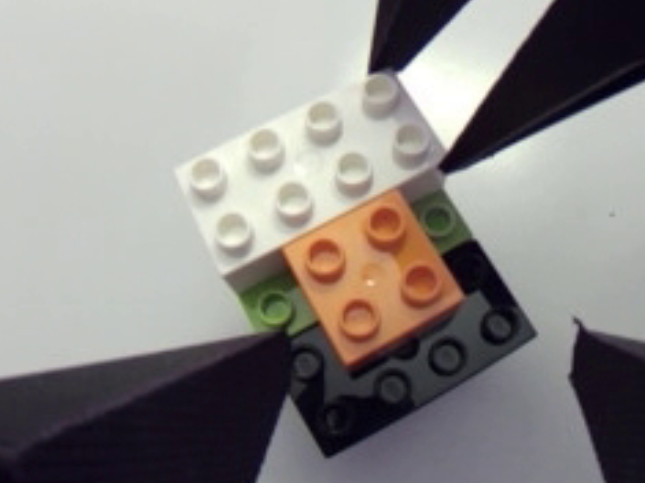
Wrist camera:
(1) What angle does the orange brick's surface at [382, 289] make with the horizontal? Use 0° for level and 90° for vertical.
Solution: 3 degrees
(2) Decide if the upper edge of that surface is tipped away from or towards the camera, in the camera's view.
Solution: Away
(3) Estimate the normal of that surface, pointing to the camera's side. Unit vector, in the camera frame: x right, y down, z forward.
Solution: [-0.03, -0.30, -0.95]
